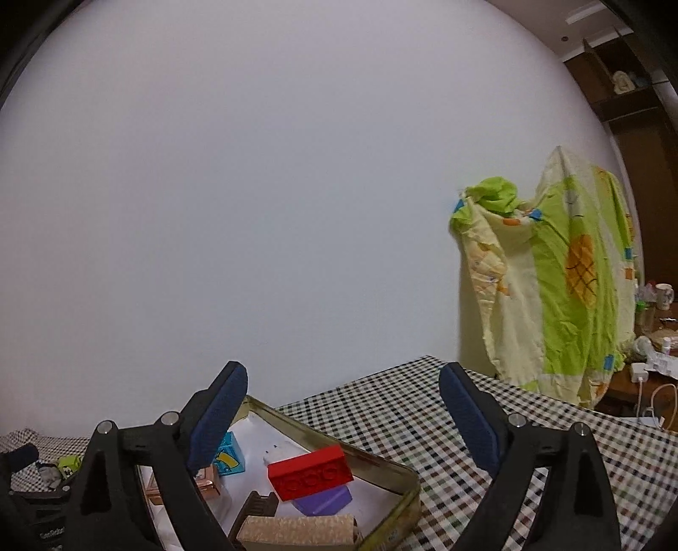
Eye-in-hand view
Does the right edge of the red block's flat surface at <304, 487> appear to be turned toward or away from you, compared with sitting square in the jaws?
away from me
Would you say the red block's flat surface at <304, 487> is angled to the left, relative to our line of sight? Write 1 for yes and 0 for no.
0
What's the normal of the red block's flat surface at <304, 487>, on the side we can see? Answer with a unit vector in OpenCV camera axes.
x=0.27, y=-0.12, z=-0.96
